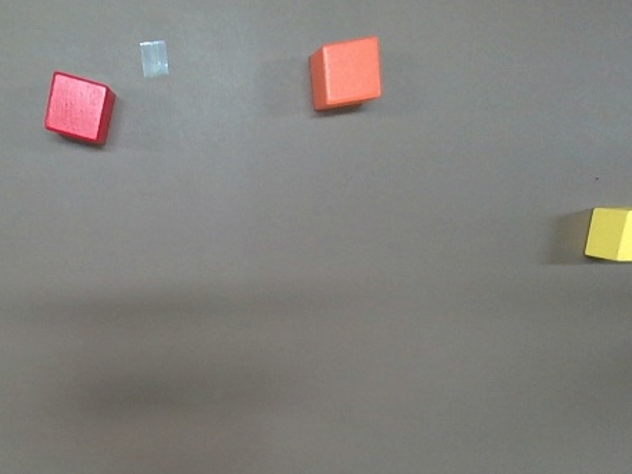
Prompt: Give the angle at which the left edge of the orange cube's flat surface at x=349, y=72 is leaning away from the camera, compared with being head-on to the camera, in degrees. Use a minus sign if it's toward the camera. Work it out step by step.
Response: Normal (right, down, forward): x=0.22, y=0.10, z=-0.97
Result: -16

